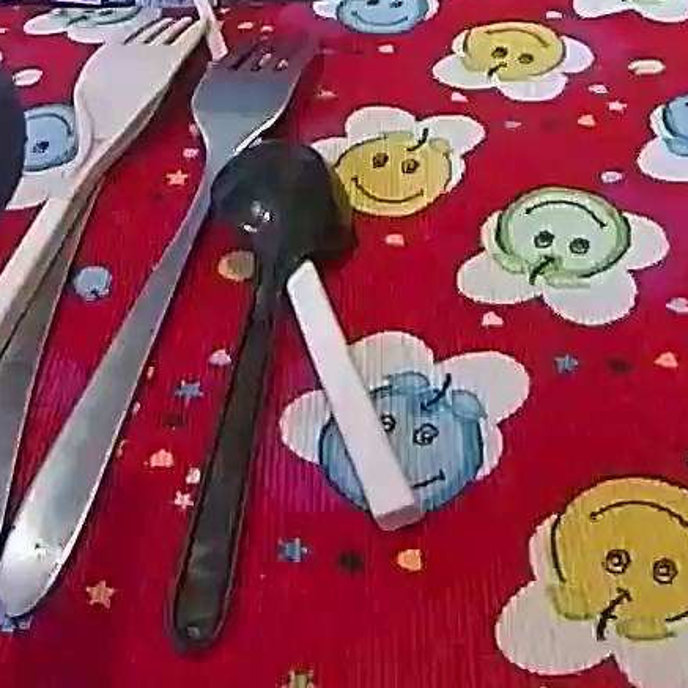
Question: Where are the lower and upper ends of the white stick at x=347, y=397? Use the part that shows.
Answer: x=403, y=527 and x=296, y=264

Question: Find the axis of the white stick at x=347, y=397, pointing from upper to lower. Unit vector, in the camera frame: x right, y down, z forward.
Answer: (0.27, 0.71, -0.65)

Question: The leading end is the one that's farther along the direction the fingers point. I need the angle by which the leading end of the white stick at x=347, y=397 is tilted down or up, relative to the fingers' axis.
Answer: 0°

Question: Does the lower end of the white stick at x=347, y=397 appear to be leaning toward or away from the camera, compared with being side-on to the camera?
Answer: Toward the camera

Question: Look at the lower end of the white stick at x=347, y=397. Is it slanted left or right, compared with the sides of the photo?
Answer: Right

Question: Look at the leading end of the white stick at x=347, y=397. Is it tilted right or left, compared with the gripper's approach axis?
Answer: Left

